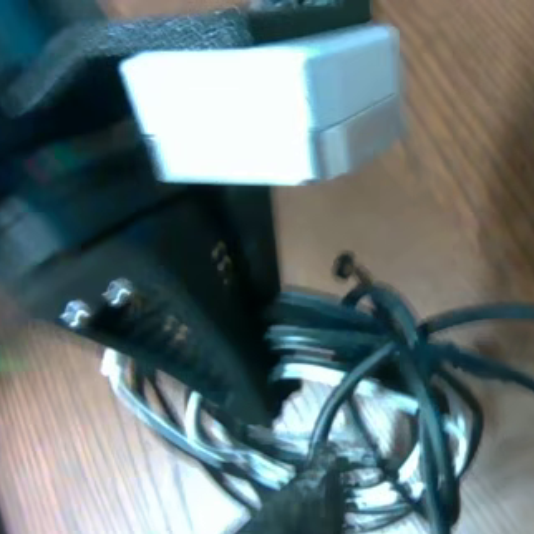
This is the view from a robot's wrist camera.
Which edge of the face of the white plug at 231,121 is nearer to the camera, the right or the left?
The right edge.

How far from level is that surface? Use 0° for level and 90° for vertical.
43°.

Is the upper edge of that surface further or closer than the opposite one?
Closer.

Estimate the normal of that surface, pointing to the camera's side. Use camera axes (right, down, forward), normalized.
[-0.52, 0.43, -0.74]

